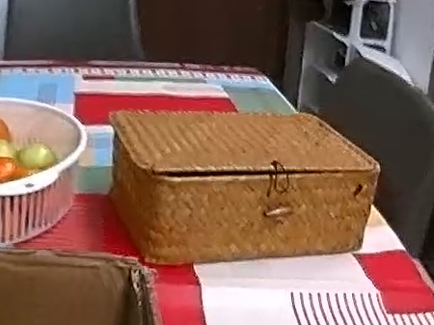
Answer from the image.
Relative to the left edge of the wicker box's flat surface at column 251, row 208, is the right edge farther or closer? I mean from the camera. farther
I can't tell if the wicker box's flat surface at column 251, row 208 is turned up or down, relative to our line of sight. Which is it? down
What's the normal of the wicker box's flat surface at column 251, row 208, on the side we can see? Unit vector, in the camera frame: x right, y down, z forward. (0.35, 0.38, -0.86)
